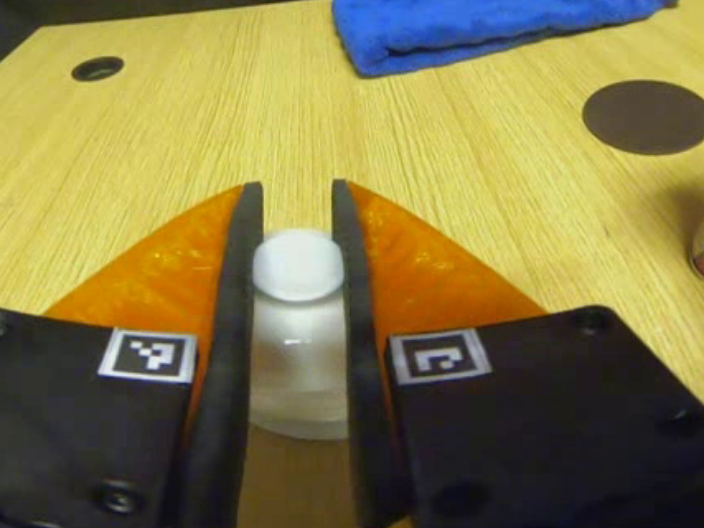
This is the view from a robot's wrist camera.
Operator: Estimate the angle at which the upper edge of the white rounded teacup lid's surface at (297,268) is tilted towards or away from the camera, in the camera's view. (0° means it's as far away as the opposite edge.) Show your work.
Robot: Normal (right, down, forward): [0.02, -0.60, -0.80]
Result: Away by 37 deg.
